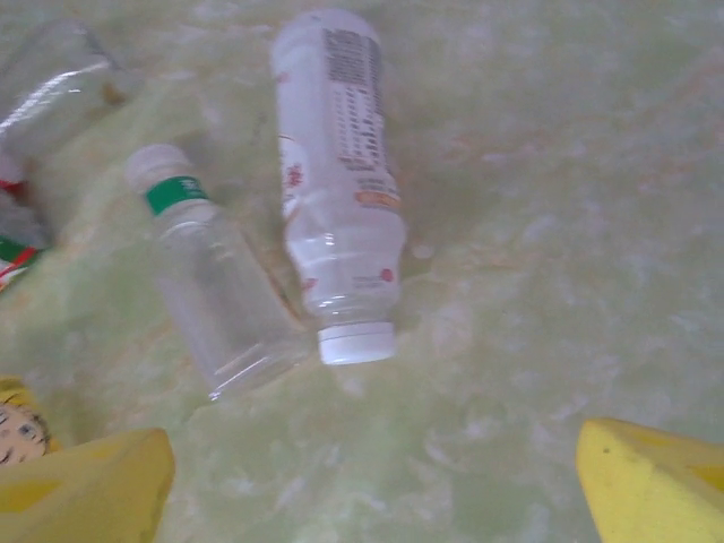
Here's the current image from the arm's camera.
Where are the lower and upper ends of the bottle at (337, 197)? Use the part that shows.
(357, 362) and (314, 10)
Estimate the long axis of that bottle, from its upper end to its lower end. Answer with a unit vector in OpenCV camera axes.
[0.12, 0.98, -0.15]
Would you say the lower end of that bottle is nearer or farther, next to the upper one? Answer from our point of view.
Nearer
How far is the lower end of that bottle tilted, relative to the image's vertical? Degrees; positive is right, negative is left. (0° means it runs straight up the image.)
7
